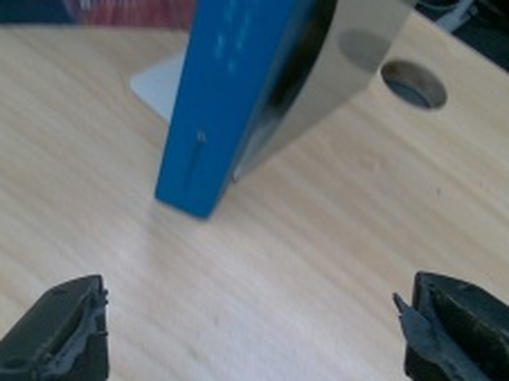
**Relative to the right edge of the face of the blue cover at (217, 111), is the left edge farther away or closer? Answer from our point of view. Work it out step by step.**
Normal (right, down, forward): [-0.25, 0.67, -0.70]
Result: farther away

